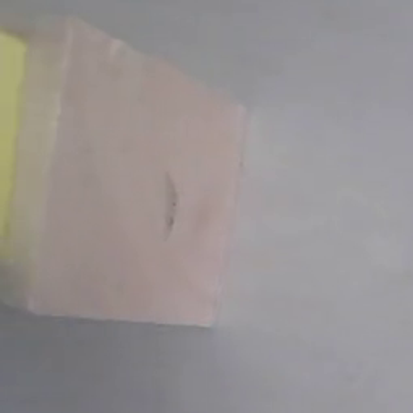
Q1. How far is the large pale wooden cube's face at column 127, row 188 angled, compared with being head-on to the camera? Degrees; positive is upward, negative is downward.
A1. -9

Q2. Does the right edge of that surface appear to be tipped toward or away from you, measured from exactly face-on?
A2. Away.

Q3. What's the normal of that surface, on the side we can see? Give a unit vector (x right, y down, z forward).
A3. (0.79, 0.12, -0.60)

